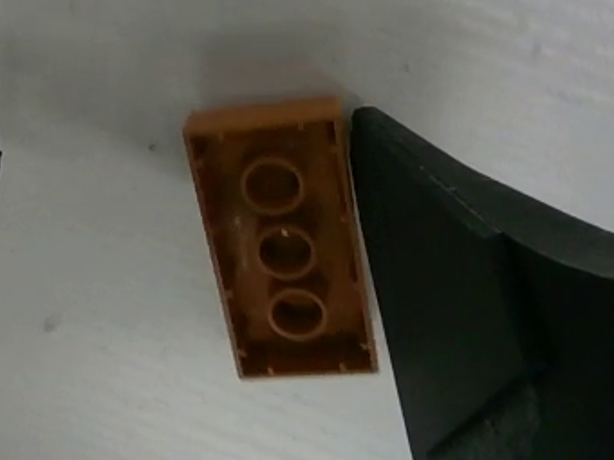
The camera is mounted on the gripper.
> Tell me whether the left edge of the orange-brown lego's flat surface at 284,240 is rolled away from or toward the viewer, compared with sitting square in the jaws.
Away.
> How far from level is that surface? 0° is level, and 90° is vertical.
3°.
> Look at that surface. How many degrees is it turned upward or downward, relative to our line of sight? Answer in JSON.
{"direction": "down", "degrees": 34}
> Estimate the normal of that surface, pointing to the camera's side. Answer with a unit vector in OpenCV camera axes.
x=-0.07, y=0.55, z=-0.83
